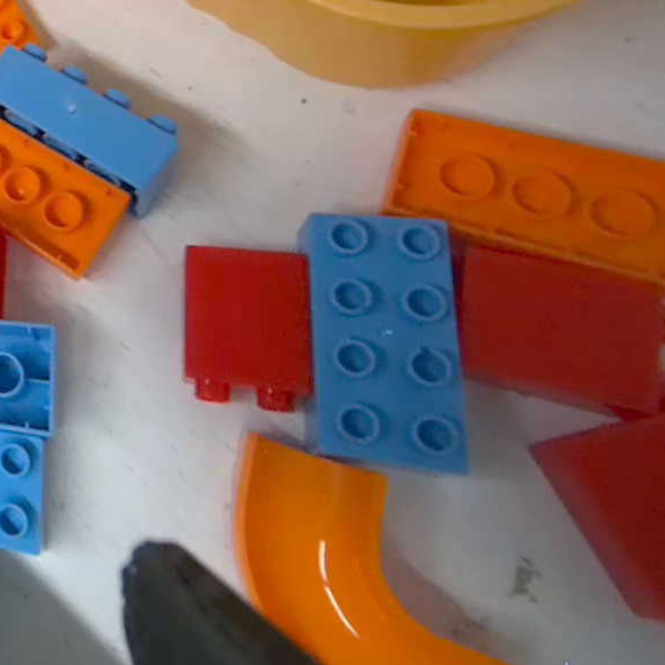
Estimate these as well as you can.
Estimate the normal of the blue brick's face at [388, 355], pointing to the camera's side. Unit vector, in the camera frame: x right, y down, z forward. (0.20, -0.16, -0.97)
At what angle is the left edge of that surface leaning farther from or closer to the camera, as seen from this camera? 14° closer to the camera
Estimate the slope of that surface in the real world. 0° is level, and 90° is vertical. 1°
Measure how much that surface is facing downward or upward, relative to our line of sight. 9° upward
